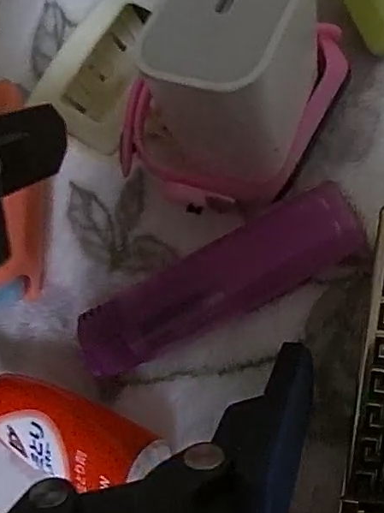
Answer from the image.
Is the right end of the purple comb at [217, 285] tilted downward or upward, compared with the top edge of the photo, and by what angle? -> 28 degrees up
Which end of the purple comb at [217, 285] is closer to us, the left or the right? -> Right
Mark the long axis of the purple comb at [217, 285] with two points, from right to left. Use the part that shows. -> [354, 211] and [82, 359]
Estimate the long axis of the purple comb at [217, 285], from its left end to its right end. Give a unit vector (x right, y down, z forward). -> x=0.86, y=-0.46, z=-0.20
